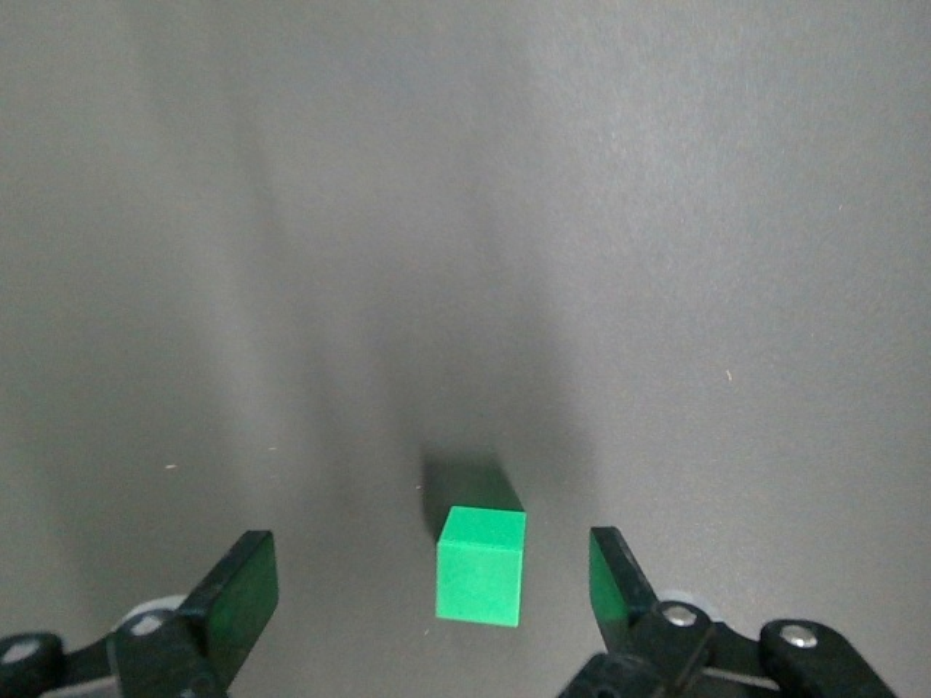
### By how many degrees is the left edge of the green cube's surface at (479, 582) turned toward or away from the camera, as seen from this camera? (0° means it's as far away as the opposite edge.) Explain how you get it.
Normal (right, down, forward): (-0.17, 0.12, -0.98)
Result: away from the camera by 10°

